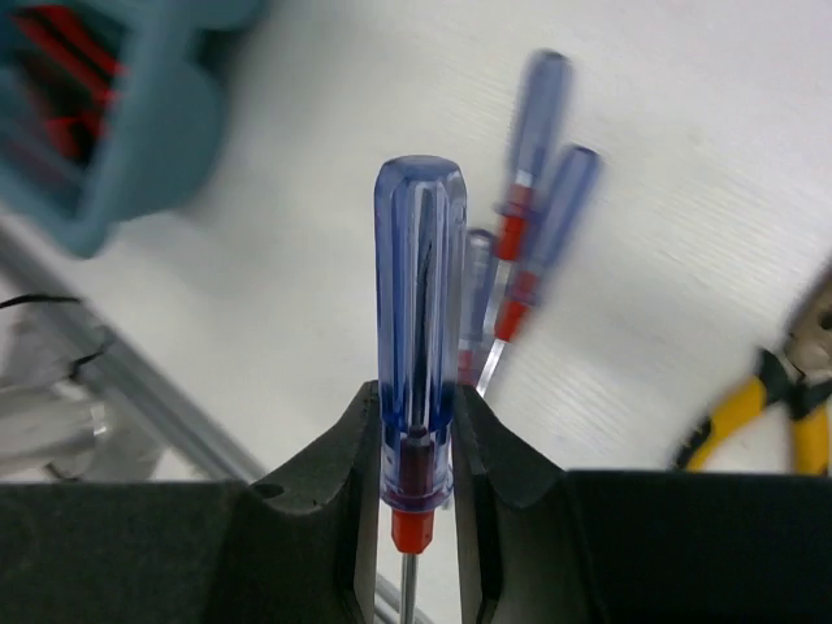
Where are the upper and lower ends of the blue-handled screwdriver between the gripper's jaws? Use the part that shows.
(426,156) and (406,622)
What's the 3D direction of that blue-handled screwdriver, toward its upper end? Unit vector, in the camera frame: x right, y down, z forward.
[0.03, -0.88, -0.47]
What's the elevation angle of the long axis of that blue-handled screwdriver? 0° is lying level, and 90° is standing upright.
21°
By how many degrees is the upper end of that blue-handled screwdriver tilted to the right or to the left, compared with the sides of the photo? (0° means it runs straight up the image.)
to the right by 2°
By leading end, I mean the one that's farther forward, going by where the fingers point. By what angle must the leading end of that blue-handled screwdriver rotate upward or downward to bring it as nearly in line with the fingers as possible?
turn it downward by 70°
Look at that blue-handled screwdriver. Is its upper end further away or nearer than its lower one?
nearer
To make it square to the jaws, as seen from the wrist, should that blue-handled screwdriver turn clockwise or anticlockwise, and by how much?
turn it anticlockwise by 3°
